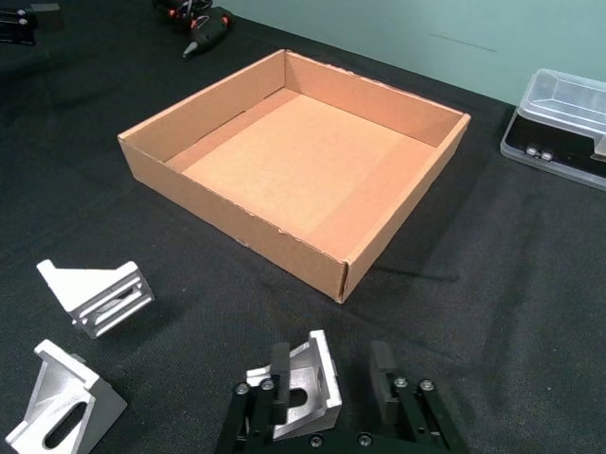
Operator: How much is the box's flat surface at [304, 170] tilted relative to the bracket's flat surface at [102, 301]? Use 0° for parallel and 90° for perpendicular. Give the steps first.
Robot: Normal (right, down, forward): (0.05, -0.67, -0.74)
Other normal: (0.71, 0.55, -0.44)
Result: 89 degrees.
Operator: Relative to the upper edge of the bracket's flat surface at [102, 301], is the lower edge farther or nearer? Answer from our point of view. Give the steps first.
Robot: Normal (right, down, forward): (0.71, 0.55, -0.44)
Result: Farther.
